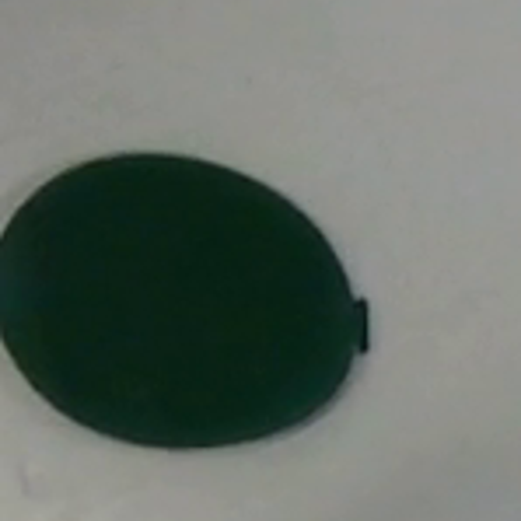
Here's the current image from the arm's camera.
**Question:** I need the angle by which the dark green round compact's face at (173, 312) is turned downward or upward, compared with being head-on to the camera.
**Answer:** 12 degrees up

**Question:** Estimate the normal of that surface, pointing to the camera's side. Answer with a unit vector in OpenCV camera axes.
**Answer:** (0.04, -0.24, -0.97)

